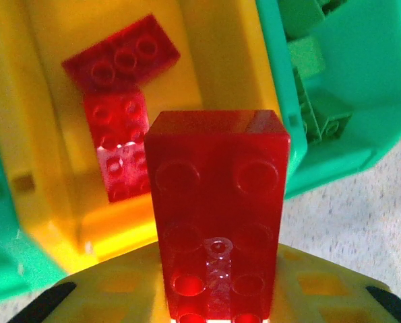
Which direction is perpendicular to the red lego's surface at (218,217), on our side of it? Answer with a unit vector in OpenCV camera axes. [-0.04, 0.39, -0.92]
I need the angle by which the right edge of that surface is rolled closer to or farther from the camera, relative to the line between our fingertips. farther by 2 degrees
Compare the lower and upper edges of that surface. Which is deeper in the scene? lower
